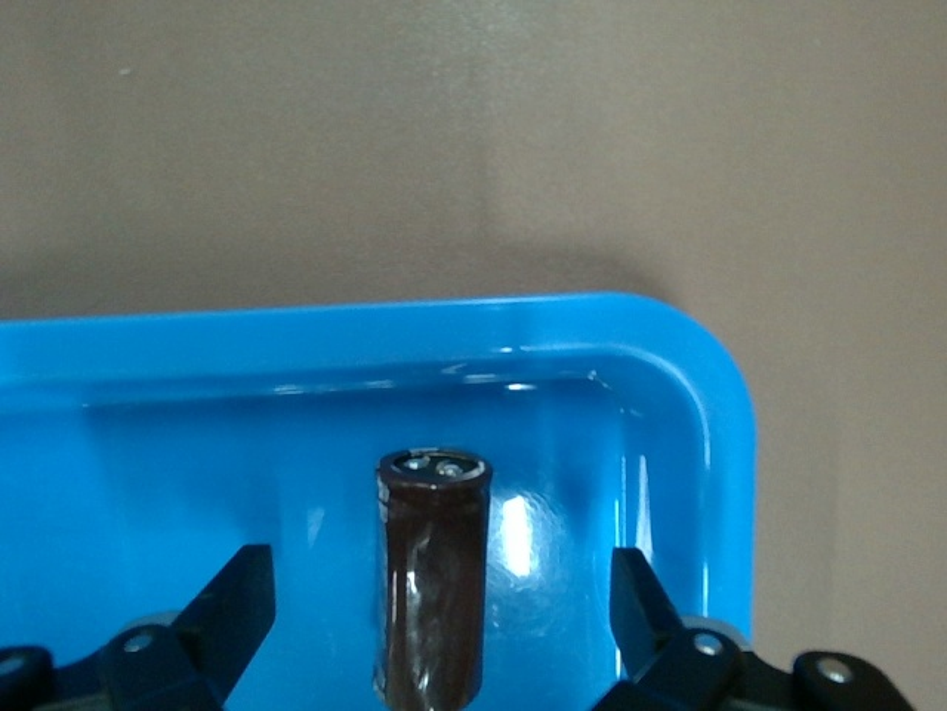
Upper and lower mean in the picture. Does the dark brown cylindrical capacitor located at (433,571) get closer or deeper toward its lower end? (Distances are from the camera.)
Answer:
Deeper
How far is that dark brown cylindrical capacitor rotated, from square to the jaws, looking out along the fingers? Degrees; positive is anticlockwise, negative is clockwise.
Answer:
-5
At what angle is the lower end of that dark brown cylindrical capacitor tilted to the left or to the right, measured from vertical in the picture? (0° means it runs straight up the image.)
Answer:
Left by 3 degrees
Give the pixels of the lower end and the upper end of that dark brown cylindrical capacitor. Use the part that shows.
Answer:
(425,710) and (440,449)
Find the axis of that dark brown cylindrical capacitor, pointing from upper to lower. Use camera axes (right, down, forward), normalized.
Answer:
(-0.06, 0.99, 0.11)
